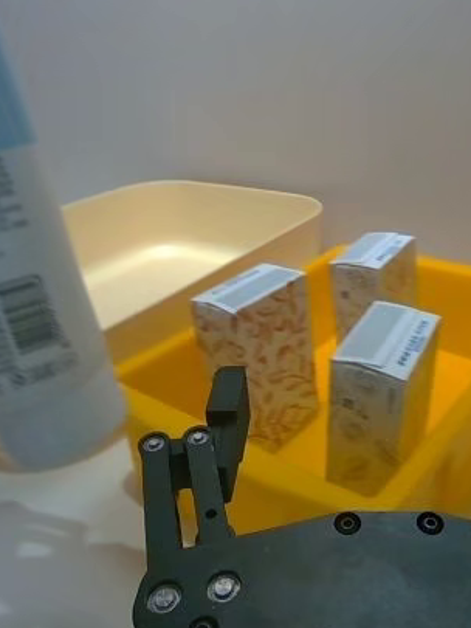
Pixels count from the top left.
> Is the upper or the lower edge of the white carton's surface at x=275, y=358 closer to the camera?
upper
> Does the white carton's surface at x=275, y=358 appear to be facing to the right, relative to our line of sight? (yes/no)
yes
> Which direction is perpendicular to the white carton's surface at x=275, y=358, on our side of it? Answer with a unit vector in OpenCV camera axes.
(0.69, 0.20, -0.69)
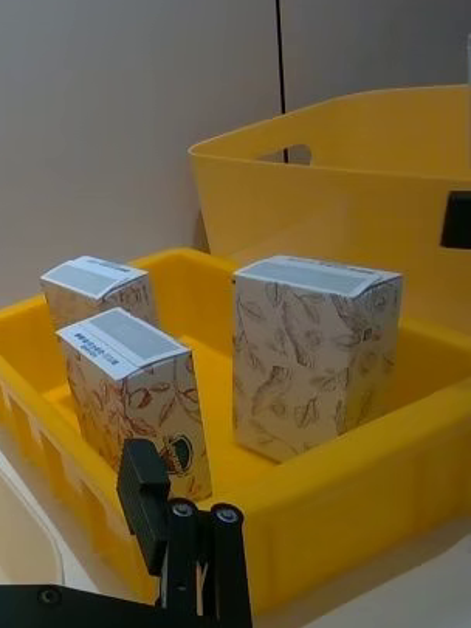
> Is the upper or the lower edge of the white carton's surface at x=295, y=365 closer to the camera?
upper
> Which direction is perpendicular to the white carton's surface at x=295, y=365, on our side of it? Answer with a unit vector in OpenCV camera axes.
(-0.61, 0.34, -0.72)
